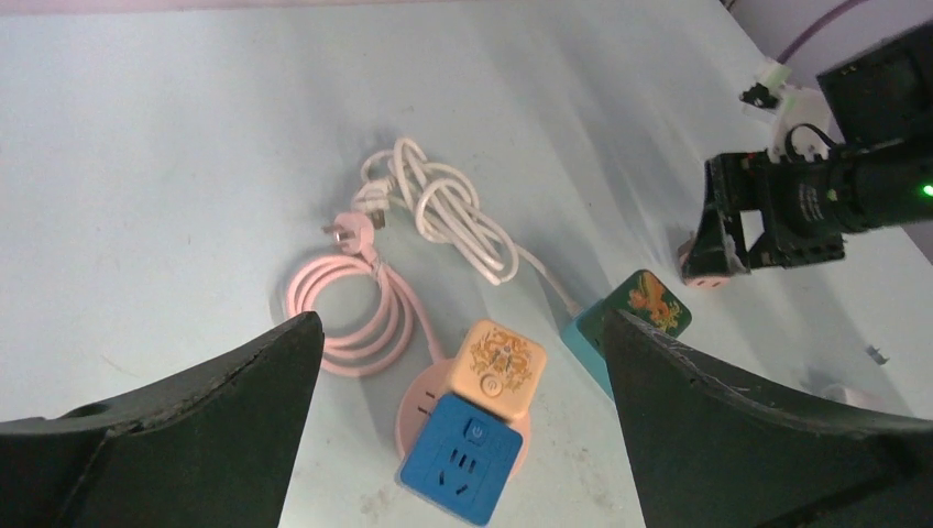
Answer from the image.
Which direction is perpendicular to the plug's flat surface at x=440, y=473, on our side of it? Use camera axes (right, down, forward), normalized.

x=0.18, y=-0.43, z=-0.89

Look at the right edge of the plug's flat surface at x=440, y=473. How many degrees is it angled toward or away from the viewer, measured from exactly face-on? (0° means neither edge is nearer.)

8 degrees away

